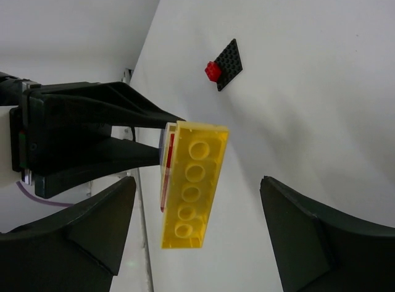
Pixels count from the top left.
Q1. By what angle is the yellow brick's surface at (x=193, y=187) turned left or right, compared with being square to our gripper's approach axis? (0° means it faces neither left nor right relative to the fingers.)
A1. right by 8°

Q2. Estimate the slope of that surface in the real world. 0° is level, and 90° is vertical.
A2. 72°

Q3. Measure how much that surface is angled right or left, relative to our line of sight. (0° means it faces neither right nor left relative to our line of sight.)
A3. right by 8°

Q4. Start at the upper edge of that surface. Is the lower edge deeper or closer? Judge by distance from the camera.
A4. deeper

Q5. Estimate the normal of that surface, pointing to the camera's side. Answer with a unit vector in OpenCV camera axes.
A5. [0.13, 0.39, -0.91]

